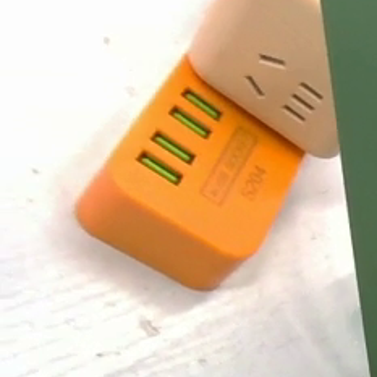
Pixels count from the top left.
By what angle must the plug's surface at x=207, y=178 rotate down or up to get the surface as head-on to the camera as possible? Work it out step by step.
Normal (right, down, forward): [0.35, -0.45, -0.83]
Result: Turn it down by 29°.
